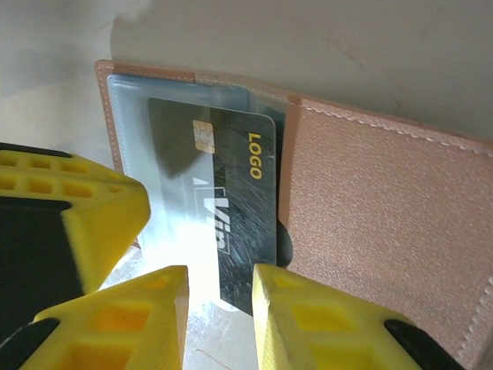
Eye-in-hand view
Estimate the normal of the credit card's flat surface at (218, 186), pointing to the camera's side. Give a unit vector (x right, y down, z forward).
[-0.55, 0.42, -0.72]
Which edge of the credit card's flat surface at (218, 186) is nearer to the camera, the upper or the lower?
the upper edge
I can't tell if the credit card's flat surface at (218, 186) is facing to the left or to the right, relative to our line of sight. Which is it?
to the left
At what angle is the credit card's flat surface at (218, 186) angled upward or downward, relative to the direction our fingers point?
downward by 1 degree
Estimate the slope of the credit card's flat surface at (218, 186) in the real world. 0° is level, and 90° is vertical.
1 degree
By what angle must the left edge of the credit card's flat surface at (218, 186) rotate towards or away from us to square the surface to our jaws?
turn it towards us by 37 degrees
